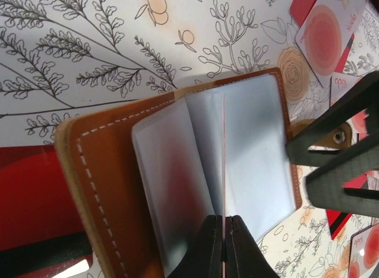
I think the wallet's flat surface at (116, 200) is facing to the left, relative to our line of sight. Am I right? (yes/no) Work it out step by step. Normal (right, down, forward): [0.68, -0.07, -0.73]
Result: no
